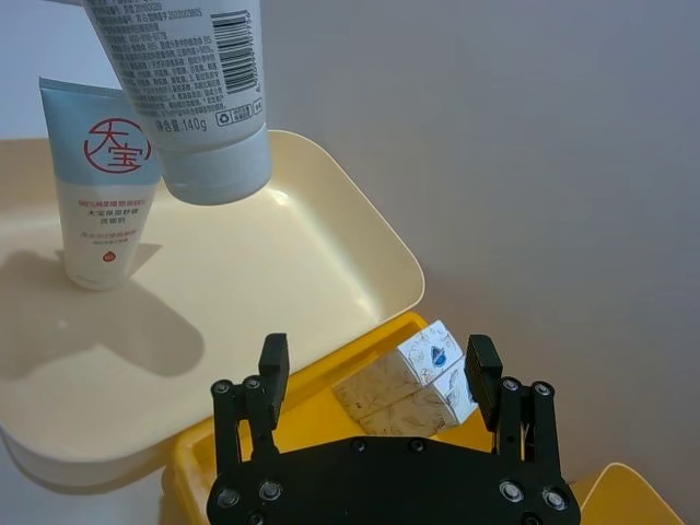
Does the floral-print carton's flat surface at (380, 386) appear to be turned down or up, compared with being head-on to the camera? Down
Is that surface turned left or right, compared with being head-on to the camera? Left
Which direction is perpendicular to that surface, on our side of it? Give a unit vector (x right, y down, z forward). x=-0.64, y=0.29, z=-0.71
